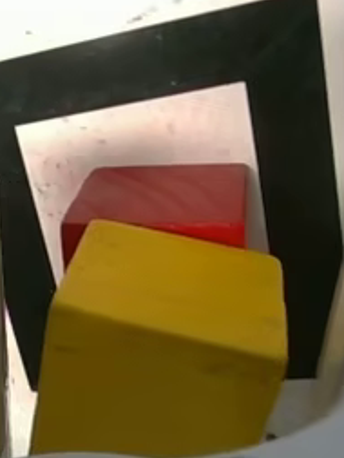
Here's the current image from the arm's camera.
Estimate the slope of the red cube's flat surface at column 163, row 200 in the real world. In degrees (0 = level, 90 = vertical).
89°
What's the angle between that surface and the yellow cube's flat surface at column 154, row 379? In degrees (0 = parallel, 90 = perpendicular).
82°
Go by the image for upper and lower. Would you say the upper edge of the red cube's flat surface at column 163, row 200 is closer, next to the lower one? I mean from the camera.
no
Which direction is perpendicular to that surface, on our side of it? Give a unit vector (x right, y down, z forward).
x=-0.05, y=-0.91, z=-0.41
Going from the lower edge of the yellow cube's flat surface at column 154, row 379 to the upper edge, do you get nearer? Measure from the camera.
yes
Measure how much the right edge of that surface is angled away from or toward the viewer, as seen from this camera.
toward by 7°
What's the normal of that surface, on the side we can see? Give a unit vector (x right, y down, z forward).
x=-0.08, y=0.28, z=-0.96
